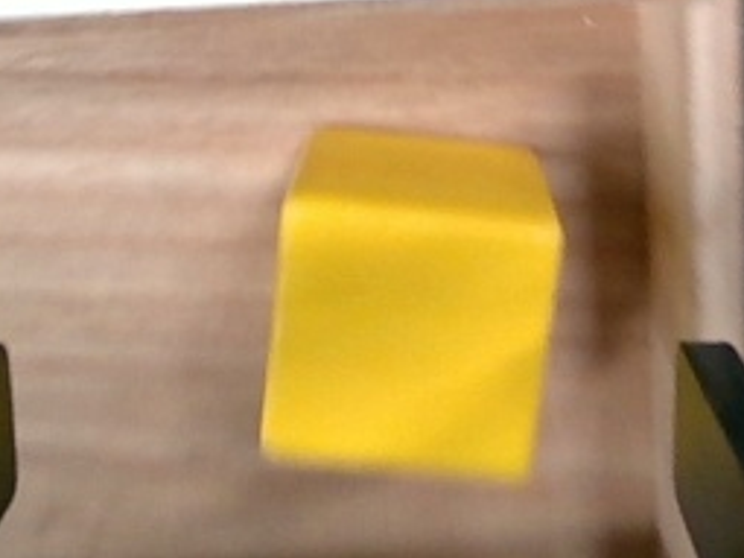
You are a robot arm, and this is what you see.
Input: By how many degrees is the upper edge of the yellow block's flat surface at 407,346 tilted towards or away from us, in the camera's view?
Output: Towards by 27 deg
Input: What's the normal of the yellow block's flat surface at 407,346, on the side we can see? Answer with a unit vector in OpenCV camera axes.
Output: (-0.01, 0.41, -0.91)
